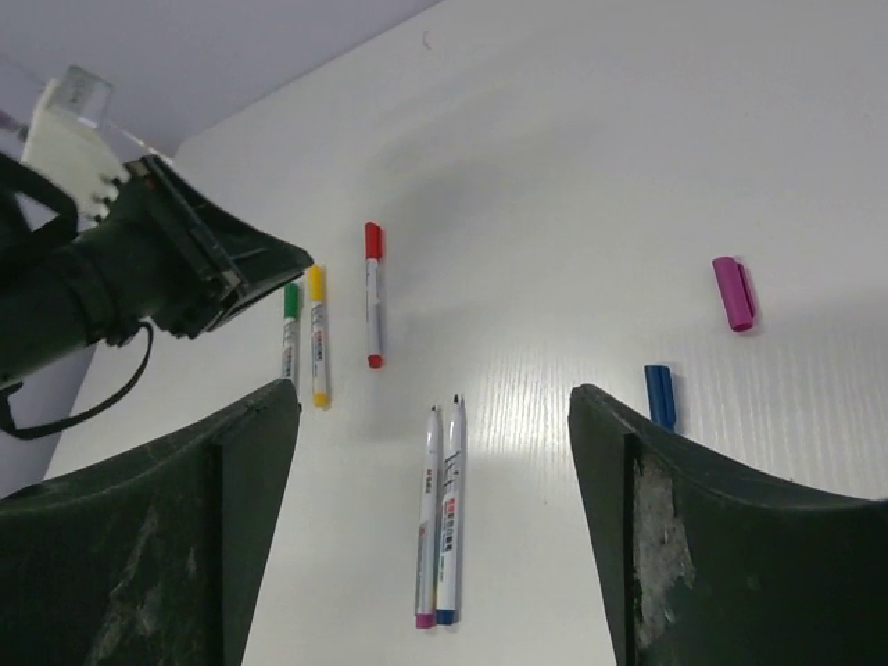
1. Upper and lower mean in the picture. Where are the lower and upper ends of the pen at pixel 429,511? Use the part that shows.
422,628 and 435,407
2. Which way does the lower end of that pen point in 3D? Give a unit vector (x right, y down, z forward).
x=-0.05, y=0.89, z=-0.45
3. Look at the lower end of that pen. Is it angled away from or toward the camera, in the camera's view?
toward
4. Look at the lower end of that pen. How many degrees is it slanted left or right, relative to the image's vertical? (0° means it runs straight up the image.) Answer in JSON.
{"direction": "left", "degrees": 3}
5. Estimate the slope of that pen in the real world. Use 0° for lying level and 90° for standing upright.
1 degree
